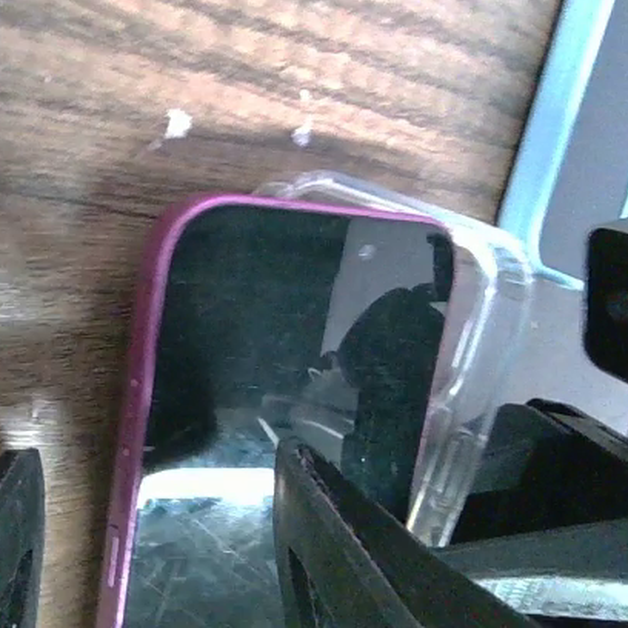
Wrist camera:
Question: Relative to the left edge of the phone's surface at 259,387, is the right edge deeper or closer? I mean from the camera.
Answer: Deeper.

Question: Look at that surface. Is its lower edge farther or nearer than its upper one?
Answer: Farther.

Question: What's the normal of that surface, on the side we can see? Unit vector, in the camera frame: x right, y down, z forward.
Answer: (0.63, 0.26, -0.73)

